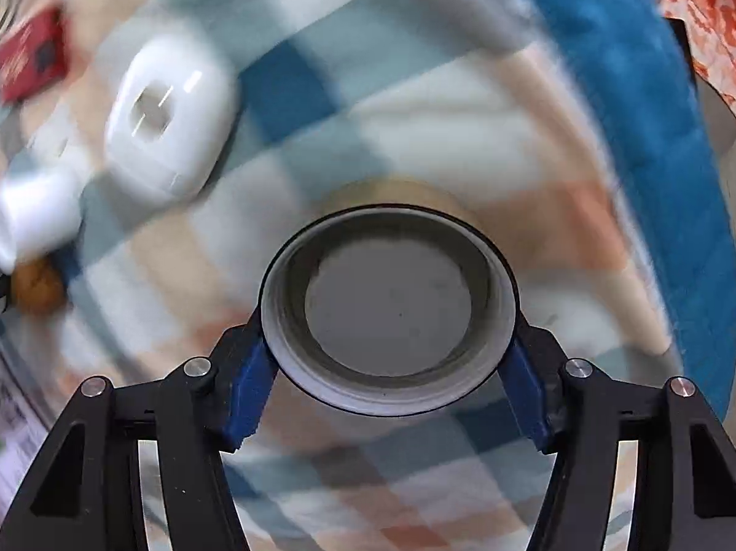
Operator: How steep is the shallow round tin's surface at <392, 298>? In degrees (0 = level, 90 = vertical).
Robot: 4 degrees
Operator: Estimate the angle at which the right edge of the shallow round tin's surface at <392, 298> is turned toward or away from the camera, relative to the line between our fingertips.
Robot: Toward the camera by 4 degrees
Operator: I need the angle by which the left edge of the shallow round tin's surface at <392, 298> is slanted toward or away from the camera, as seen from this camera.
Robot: Away from the camera by 3 degrees
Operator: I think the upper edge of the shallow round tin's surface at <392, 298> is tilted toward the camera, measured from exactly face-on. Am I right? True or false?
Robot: True
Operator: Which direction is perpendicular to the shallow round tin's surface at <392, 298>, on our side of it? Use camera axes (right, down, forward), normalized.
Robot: [-0.11, 0.32, -0.94]
